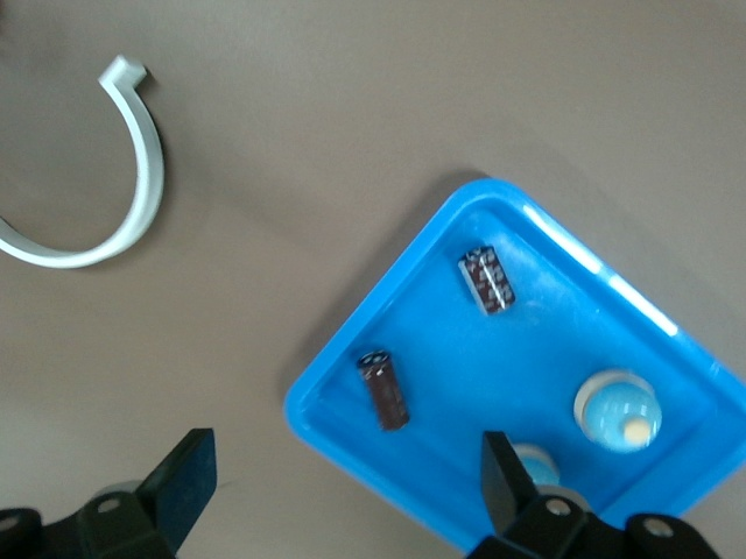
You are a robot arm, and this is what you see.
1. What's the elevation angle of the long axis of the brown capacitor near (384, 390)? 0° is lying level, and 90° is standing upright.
4 deg.
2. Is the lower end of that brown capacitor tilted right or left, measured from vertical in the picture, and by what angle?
18 deg right.
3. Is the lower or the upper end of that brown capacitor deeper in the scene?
Lower.
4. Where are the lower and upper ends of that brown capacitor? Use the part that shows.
(397, 429) and (372, 352)
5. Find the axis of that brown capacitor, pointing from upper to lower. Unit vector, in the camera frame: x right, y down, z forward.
[0.29, 0.94, 0.16]
